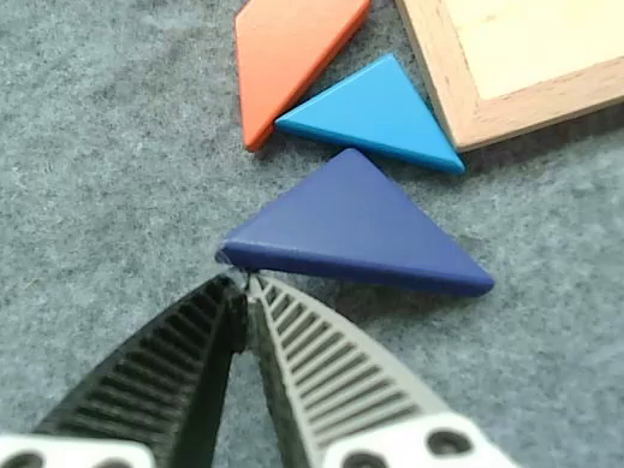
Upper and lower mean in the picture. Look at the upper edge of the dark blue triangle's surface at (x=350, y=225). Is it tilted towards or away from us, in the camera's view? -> Away.
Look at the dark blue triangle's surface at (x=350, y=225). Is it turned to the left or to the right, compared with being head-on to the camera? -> Right.
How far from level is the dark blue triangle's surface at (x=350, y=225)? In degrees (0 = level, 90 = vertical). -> 27°.
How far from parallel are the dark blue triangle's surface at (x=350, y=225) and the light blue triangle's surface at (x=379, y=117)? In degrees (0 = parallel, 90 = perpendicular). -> 23°.
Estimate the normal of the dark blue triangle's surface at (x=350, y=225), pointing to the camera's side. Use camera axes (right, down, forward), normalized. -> (0.18, -0.44, -0.88)
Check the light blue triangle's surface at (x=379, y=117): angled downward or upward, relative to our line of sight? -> Up.
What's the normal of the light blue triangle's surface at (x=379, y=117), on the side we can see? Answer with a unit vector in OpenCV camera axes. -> (-0.01, -0.12, -0.99)
